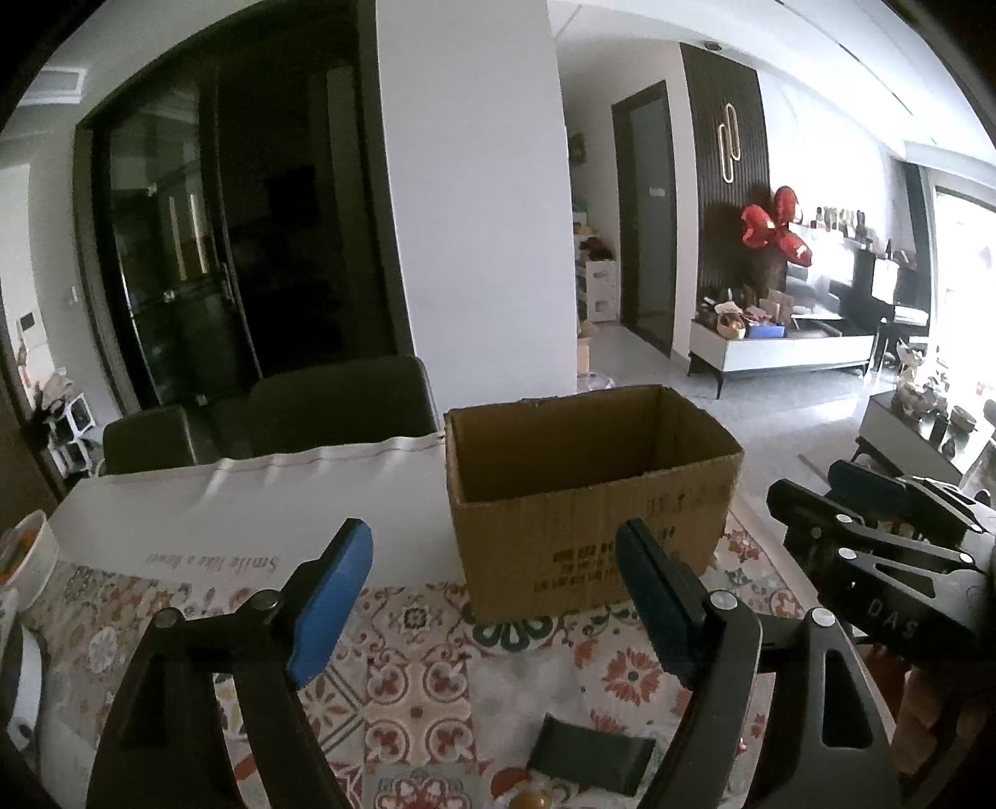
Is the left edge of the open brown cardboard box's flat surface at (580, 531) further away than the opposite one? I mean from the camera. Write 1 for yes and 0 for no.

0

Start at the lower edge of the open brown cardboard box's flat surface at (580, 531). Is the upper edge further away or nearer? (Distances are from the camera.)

Nearer.

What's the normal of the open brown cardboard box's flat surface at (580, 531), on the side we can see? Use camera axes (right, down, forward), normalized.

x=0.12, y=0.43, z=-0.90

